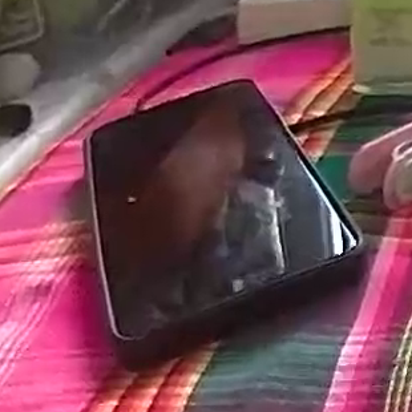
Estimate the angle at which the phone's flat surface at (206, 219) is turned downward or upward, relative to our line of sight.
60° up

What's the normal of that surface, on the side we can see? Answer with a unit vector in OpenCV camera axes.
x=-0.21, y=-0.86, z=-0.47

